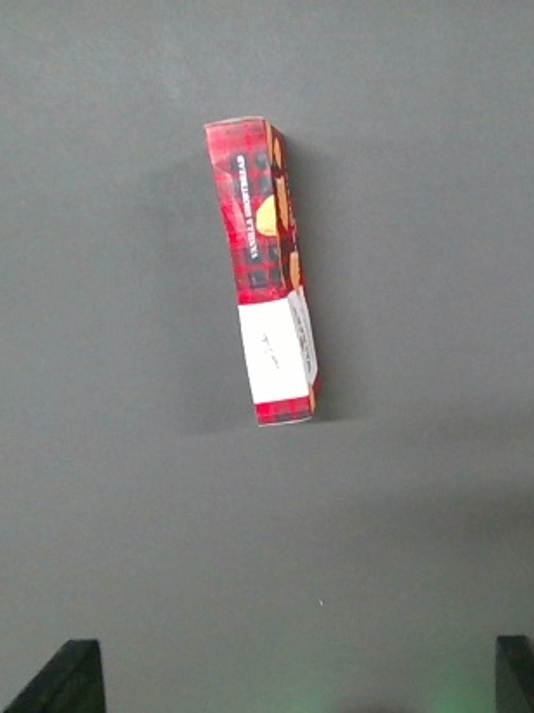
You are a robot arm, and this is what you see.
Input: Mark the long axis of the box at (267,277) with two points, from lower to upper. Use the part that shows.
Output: (288,422) and (244,118)
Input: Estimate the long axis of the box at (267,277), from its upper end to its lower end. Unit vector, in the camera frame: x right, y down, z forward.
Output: [0.14, 0.97, 0.18]
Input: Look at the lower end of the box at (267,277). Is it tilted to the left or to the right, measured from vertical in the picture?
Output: Right.
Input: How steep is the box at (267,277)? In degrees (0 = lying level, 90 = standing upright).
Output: 0 degrees.
